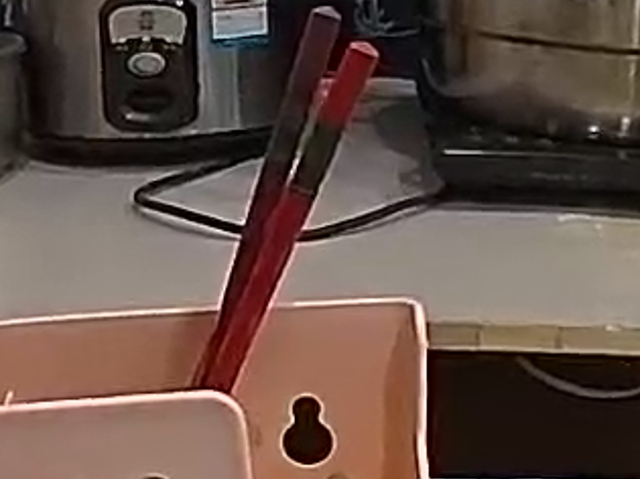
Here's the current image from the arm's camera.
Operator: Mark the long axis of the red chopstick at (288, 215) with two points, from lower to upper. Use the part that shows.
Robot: (212, 393) and (366, 39)
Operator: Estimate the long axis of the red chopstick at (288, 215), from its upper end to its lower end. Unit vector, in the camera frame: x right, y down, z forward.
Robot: (-0.38, 0.87, 0.33)
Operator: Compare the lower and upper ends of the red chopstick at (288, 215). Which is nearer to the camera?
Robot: the upper end
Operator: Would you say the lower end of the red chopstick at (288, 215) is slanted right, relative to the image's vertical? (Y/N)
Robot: N
